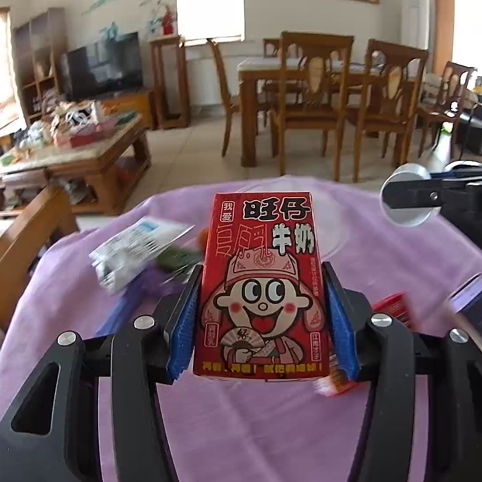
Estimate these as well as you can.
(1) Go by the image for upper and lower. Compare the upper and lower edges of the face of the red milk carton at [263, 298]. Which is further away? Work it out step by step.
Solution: Normal (right, down, forward): (-0.10, -0.54, -0.84)
Result: Upper
